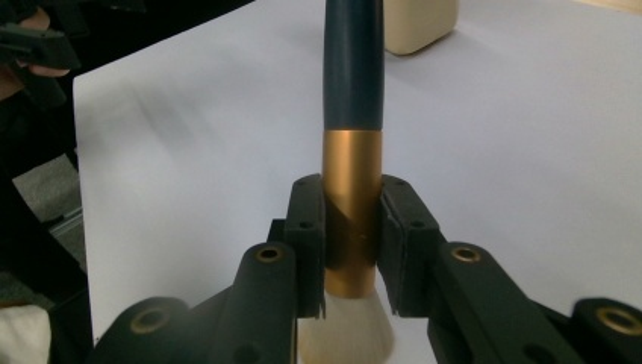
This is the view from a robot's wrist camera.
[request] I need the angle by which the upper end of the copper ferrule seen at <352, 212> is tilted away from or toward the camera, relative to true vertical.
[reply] Away by 34°.
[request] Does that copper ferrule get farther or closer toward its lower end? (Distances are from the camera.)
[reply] Farther.
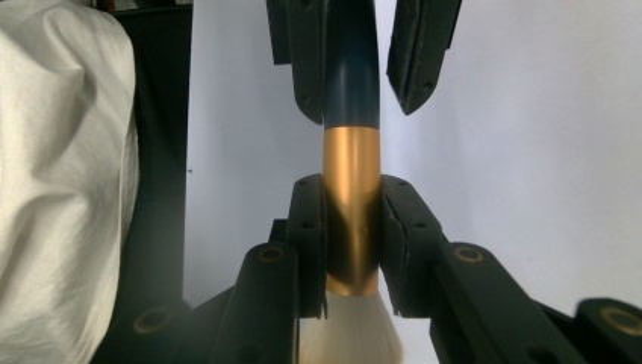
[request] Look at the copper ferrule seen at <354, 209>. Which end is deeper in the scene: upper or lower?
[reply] Lower.
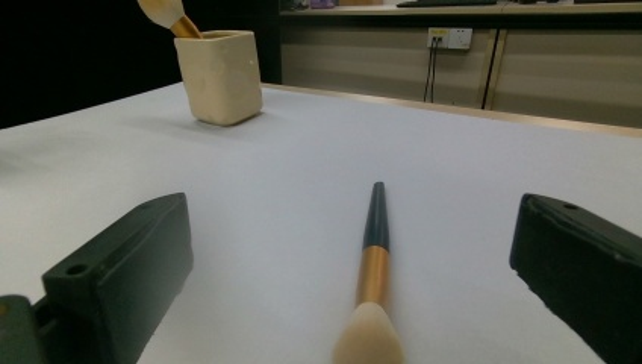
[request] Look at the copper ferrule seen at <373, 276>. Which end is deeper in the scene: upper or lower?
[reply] Upper.
